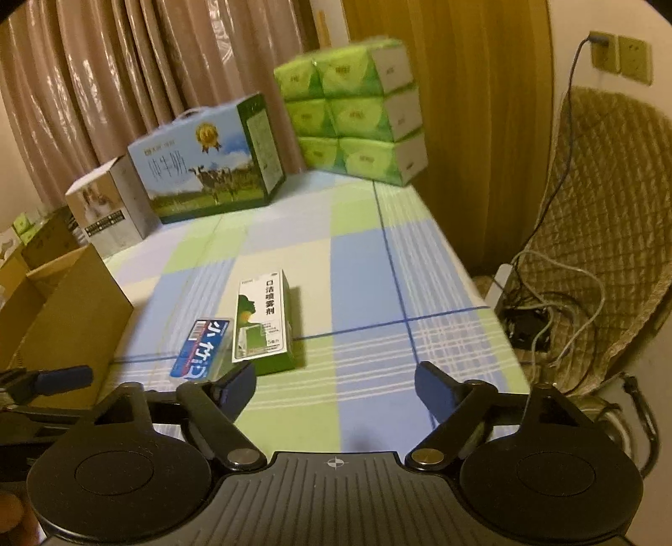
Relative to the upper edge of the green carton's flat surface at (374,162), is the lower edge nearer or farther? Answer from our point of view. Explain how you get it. Normal (right, down, forward): [-0.69, 0.57, -0.45]
Result: farther
